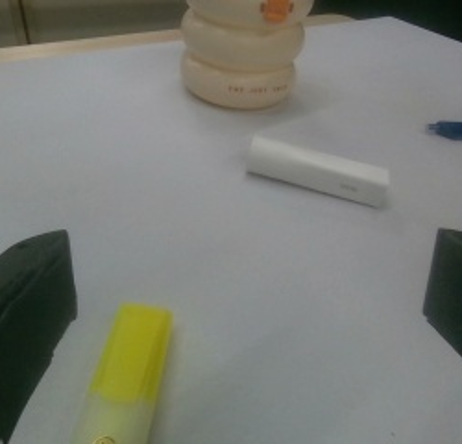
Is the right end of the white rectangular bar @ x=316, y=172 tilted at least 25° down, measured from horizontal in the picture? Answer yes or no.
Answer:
no
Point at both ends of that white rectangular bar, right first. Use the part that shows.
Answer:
x=392, y=191 and x=246, y=154
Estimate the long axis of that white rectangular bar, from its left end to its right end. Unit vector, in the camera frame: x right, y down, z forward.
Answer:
[0.95, 0.27, -0.12]
